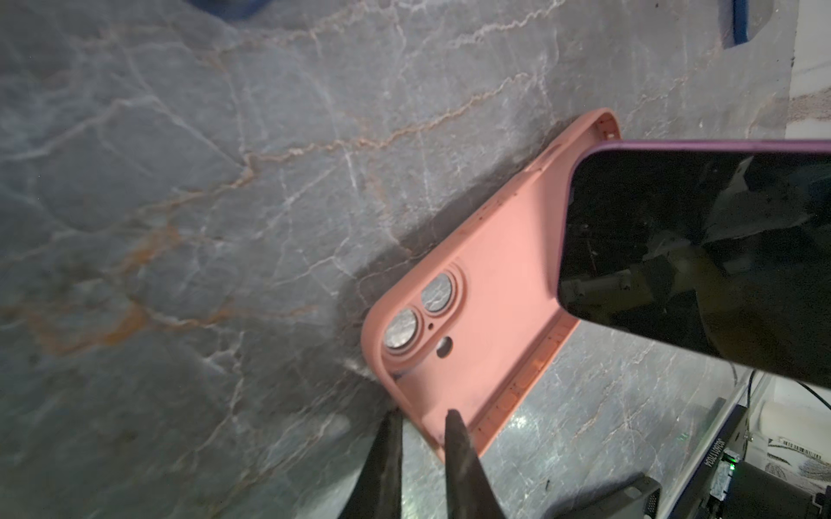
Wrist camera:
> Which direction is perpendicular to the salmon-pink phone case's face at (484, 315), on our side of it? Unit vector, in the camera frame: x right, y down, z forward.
x=0.48, y=0.13, z=-0.87
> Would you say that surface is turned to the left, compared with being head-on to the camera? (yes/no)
No
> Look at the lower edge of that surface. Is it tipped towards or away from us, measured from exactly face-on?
Away from us
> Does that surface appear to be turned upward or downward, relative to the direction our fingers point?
Upward
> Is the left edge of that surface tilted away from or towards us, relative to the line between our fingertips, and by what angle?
30 degrees towards us
